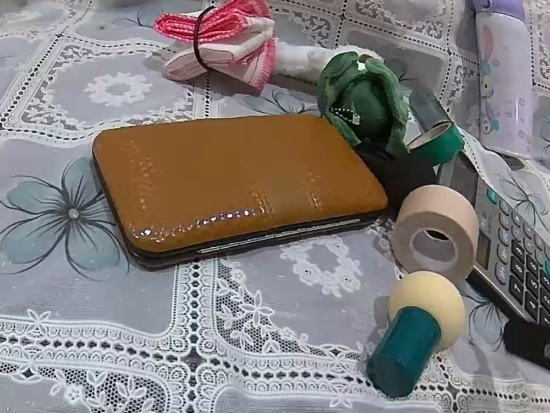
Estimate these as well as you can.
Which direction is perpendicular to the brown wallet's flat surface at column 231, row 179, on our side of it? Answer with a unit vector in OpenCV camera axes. x=0.33, y=-0.64, z=-0.70
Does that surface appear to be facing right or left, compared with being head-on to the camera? Right.
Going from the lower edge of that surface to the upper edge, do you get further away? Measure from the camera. Yes.
